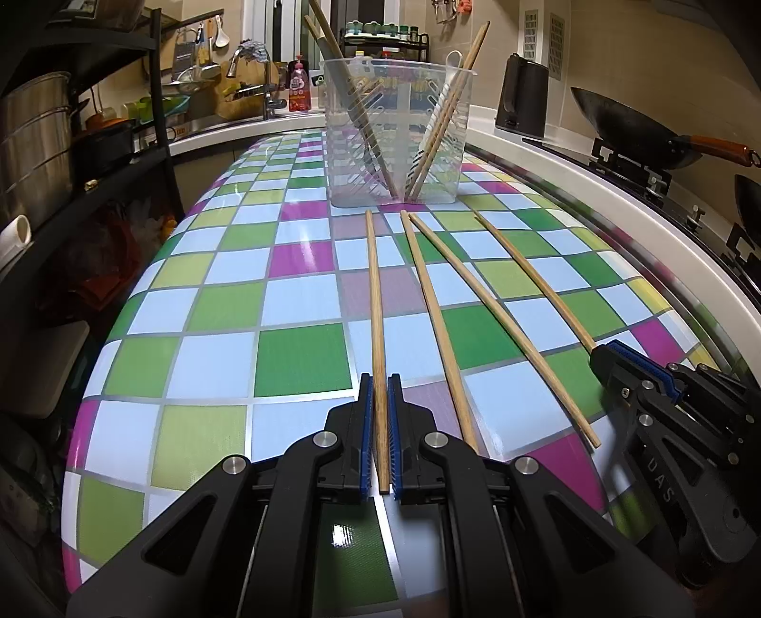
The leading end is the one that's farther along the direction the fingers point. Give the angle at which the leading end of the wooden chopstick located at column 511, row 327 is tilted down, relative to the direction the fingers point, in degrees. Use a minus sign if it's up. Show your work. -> Ends: upper column 410, row 215; lower column 597, row 448
Axis, lower to upper (right, down, forward): x=-0.32, y=-0.65, z=0.69
Fingers: x=-0.01, y=-0.26, z=0.96
Result: -28
